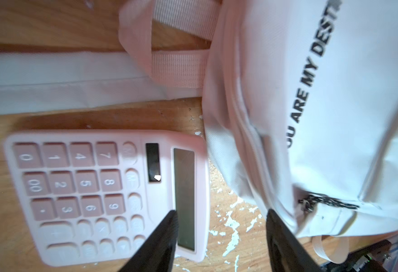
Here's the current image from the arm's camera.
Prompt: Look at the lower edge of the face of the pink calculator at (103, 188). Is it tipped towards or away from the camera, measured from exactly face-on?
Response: Away

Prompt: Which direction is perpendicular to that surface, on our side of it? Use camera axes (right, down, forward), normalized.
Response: (0.01, 0.31, -0.95)

